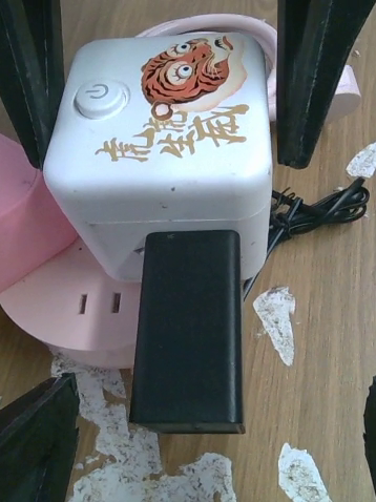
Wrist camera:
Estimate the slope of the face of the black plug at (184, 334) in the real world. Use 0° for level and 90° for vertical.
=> 4 degrees
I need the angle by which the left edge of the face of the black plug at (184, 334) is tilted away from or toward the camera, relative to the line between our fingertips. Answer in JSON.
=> {"direction": "away", "degrees": 4}
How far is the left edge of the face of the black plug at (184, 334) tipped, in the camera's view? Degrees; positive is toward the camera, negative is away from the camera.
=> -9
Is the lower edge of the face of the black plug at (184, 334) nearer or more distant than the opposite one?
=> nearer
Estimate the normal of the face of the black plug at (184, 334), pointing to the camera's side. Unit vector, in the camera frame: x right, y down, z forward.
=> x=-0.15, y=-0.45, z=-0.88
